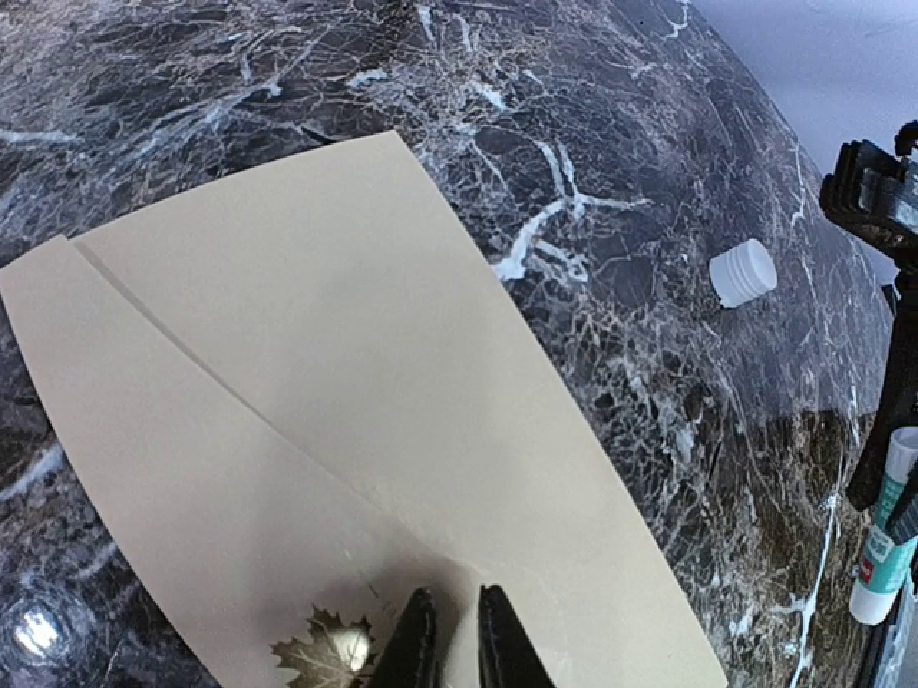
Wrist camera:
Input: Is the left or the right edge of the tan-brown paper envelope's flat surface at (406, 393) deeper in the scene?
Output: The right edge.
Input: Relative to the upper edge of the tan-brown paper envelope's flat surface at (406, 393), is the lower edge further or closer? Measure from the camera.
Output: Closer.
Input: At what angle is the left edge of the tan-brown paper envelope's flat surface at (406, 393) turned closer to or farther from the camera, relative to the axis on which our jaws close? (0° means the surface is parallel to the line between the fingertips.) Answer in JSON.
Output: {"direction": "closer", "degrees": 28}
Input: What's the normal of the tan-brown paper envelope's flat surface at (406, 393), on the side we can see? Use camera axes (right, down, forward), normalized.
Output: [0.47, -0.31, -0.83]
